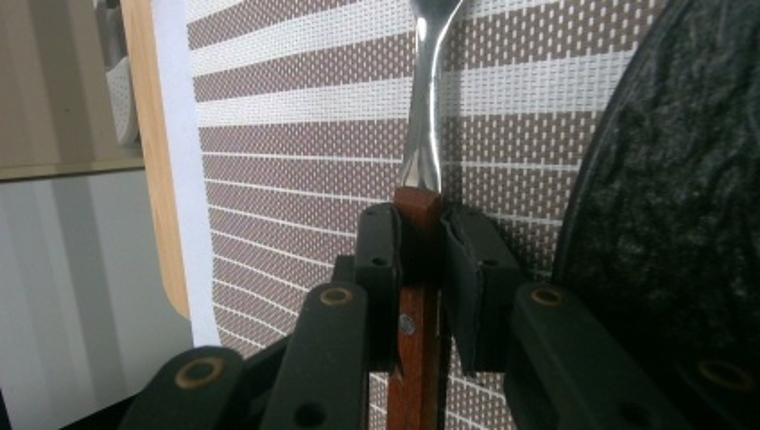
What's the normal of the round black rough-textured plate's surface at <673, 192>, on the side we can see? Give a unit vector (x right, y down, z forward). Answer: [-0.40, 0.23, -0.89]
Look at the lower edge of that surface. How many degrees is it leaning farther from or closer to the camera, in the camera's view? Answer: 11° farther
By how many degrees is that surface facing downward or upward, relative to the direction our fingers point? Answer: 3° up
